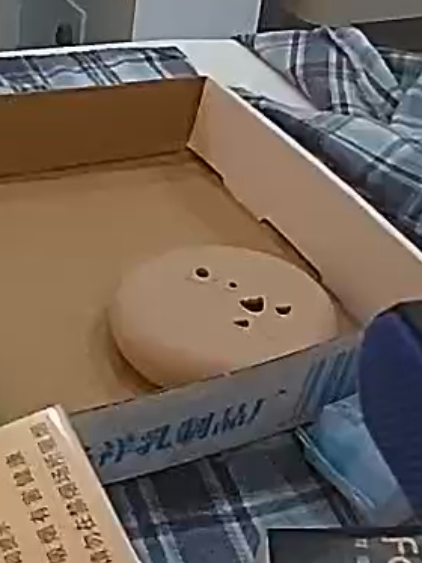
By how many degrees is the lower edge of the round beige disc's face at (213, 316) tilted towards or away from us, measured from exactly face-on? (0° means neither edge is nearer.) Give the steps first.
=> Normal (right, down, forward): [0.15, -0.80, -0.58]
Result: towards by 52 degrees
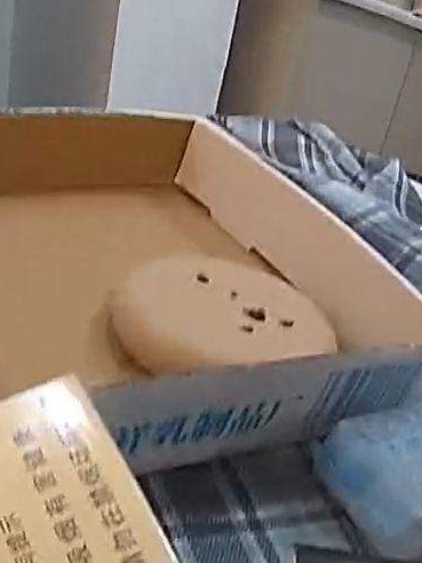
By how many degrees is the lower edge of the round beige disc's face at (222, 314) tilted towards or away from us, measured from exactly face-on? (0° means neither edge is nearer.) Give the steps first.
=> Normal (right, down, forward): [0.25, -0.85, -0.47]
Result: towards by 58 degrees
